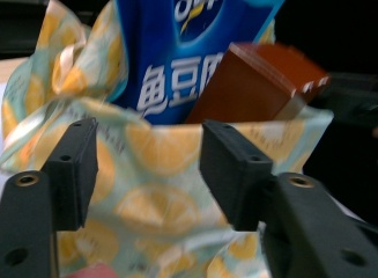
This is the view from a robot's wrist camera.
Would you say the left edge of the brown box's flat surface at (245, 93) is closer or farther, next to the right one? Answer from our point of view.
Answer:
farther
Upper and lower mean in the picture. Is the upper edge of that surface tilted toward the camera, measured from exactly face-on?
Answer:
yes
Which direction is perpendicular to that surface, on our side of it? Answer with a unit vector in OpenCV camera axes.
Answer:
[-0.64, 0.28, -0.72]
